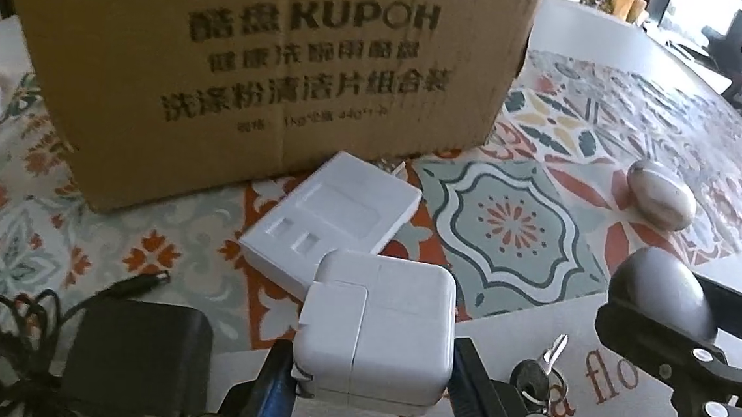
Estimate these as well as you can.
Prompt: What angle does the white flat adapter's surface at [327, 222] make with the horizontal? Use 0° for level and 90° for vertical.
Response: 1°

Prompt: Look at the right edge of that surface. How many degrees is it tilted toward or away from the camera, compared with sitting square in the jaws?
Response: 6° away from the camera

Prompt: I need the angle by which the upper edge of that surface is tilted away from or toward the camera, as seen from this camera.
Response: 40° away from the camera

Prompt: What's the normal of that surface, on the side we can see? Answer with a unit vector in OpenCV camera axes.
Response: [0.11, -0.67, -0.73]

